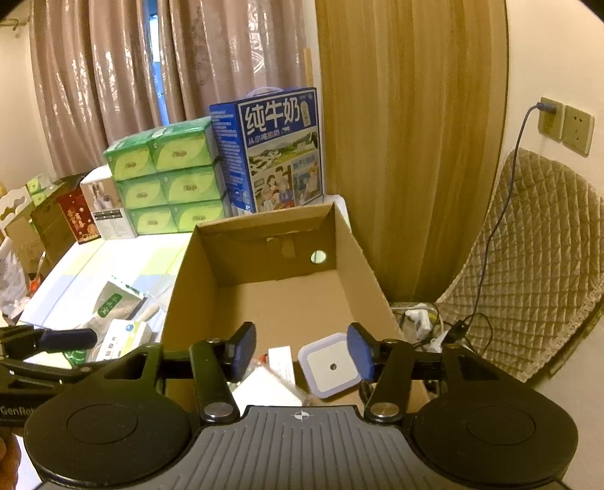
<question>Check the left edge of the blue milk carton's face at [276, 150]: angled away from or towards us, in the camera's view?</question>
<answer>towards</answer>
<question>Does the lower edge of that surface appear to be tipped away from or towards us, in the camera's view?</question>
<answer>away</answer>
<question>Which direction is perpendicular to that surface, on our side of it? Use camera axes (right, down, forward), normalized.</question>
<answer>[0.74, 0.34, -0.58]</answer>
